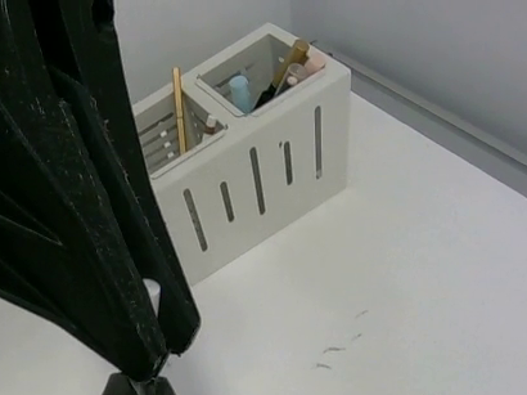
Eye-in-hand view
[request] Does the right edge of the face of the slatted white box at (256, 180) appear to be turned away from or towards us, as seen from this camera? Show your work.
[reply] Normal (right, down, forward): [0.59, 0.52, -0.61]
Result: Away
